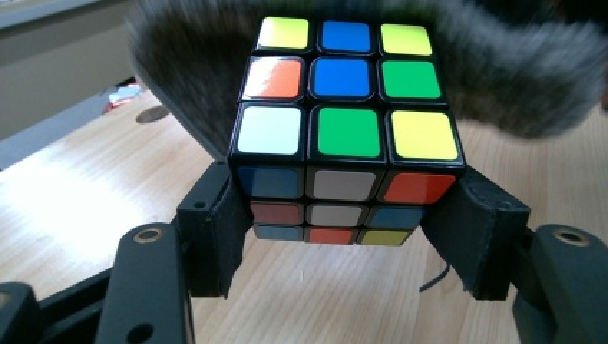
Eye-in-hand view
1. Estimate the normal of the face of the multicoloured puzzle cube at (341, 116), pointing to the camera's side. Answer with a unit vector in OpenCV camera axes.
[0.00, -0.39, -0.92]
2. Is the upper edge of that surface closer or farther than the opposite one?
Farther
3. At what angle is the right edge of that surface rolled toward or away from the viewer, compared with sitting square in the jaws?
0 degrees
